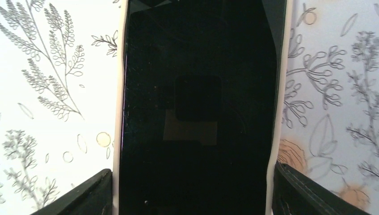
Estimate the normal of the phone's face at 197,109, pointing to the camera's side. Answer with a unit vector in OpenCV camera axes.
[0.05, 0.09, -0.99]
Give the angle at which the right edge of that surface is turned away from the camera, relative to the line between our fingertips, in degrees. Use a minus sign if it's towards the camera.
5
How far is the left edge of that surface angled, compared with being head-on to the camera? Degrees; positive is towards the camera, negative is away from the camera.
5
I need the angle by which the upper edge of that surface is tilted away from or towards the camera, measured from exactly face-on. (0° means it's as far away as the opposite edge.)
6 degrees towards the camera.
